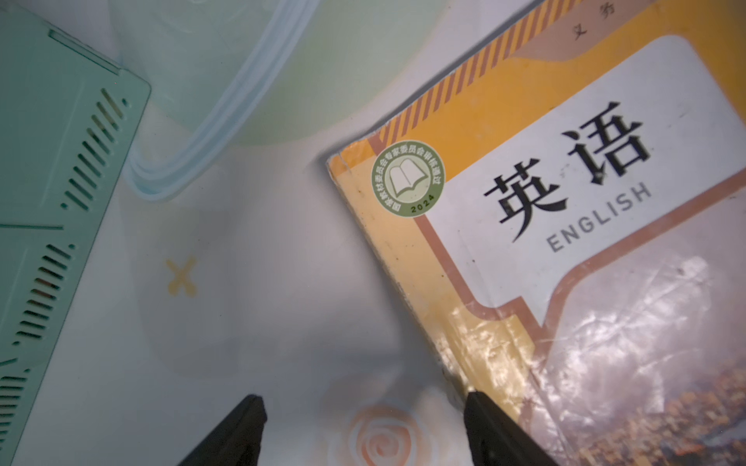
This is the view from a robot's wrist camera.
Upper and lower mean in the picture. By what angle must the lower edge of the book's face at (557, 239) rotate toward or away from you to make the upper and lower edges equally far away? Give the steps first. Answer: Normal (right, down, forward): [-0.18, 0.00, -0.98]
Result: turn it toward me by 1°
